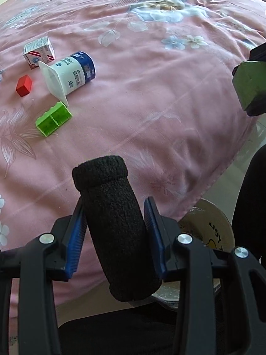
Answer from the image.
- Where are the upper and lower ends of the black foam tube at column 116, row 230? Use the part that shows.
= column 94, row 159 and column 141, row 299
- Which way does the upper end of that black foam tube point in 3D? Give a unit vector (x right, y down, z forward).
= [-0.31, -0.94, 0.10]
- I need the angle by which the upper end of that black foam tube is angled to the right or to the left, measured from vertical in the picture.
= Left by 18°
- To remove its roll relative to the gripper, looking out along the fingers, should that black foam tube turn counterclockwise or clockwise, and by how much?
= Turn it CW by 20°
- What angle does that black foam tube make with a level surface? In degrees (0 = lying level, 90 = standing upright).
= 16°
